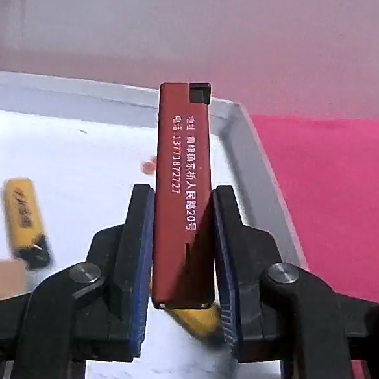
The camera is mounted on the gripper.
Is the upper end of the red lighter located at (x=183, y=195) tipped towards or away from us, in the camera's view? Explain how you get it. Ends: upper (x=185, y=83); lower (x=181, y=307)
Axis, lower to upper (right, down, forward): x=0.01, y=-0.90, z=0.44
Result: Away.
